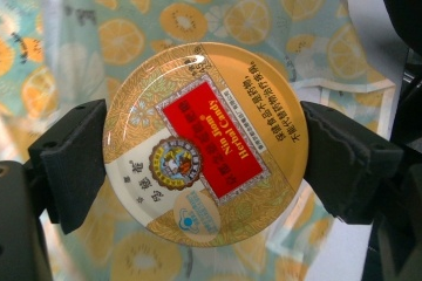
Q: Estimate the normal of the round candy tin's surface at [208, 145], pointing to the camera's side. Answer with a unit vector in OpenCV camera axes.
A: [0.09, 0.01, -1.00]
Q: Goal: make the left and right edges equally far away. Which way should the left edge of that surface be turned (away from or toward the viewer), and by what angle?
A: Turn it 5 degrees away from the viewer.
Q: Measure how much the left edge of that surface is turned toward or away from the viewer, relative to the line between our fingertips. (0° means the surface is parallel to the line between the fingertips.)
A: 1 degree away.
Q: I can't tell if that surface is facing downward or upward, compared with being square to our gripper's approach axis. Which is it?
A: Up.
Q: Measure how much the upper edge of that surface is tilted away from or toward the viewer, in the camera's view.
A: 2 degrees toward.
